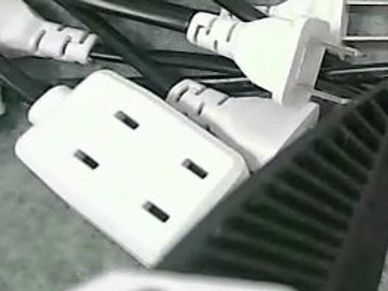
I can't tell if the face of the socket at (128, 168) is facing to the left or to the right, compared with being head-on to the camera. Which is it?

Left.

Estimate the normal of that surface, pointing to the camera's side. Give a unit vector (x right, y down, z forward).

[-0.26, -0.30, -0.92]

